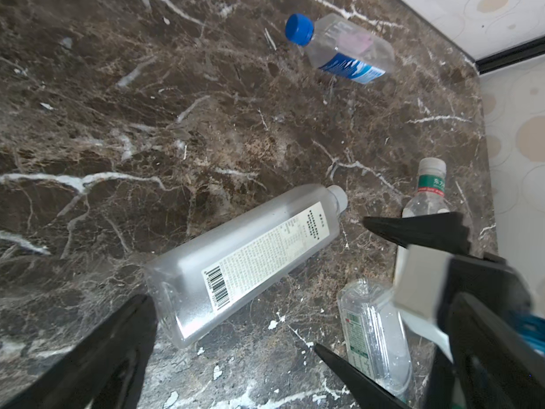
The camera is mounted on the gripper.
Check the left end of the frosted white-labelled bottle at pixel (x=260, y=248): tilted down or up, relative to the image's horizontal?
down
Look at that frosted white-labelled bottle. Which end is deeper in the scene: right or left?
right
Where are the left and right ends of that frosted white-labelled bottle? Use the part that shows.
(x=157, y=315) and (x=345, y=192)
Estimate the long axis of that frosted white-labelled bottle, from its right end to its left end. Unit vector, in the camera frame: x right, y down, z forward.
[-0.77, 0.39, -0.51]
